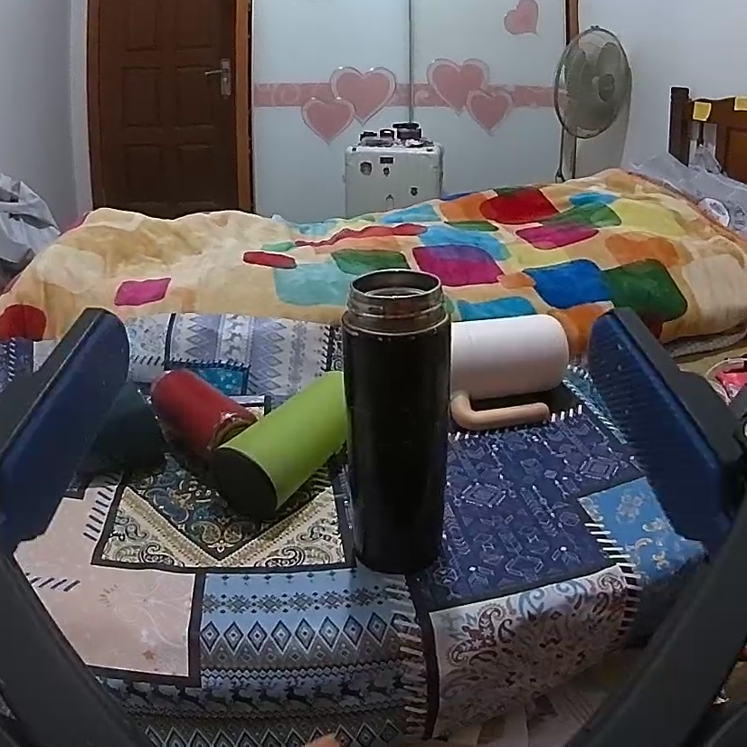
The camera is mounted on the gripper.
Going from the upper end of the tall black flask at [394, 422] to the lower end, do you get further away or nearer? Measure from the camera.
further away
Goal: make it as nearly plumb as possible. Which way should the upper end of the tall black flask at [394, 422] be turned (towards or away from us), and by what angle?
turn it towards us by 3 degrees
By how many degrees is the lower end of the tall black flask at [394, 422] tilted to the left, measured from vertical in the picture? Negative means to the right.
-2
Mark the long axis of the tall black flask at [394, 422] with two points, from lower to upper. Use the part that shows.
[400, 573] and [387, 269]
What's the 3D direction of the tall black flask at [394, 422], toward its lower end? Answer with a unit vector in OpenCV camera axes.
x=0.05, y=0.91, z=0.42
